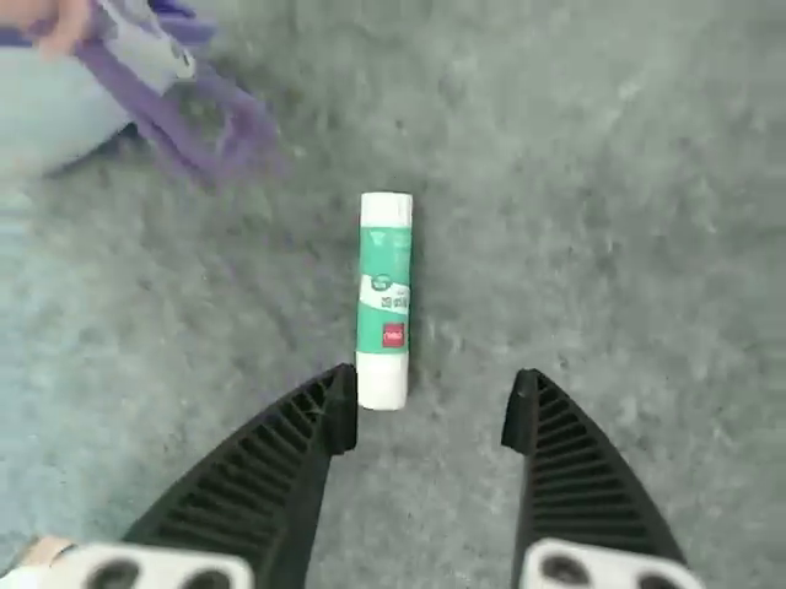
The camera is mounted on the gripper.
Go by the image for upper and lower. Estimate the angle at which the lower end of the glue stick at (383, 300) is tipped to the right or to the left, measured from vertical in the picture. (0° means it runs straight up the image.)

Left by 1 degree.

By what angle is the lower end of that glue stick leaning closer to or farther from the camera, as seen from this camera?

Farther by 4 degrees.

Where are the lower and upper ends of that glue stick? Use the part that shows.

(381, 409) and (386, 192)

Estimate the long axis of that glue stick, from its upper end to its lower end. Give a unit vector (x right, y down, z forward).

(-0.02, 1.00, 0.06)

